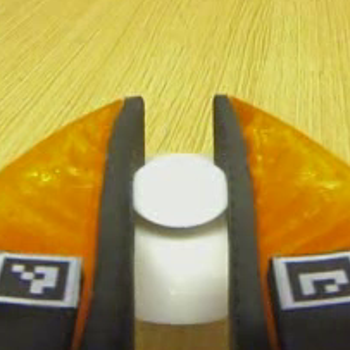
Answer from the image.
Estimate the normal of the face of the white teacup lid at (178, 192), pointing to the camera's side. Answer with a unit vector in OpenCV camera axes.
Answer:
x=-0.06, y=-0.61, z=-0.79
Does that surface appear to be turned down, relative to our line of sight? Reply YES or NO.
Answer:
NO
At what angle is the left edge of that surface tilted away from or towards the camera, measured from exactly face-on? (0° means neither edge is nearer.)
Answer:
4 degrees away.
